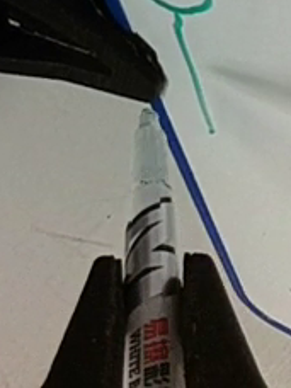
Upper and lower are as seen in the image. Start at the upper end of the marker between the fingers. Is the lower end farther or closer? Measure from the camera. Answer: closer
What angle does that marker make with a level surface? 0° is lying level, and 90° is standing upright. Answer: 26°
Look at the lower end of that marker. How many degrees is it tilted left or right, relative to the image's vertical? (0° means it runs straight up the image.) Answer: 0°
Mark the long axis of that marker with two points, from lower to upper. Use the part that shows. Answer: (153, 387) and (151, 109)
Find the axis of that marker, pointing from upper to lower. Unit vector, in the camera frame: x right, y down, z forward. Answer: x=0.00, y=0.60, z=-0.80
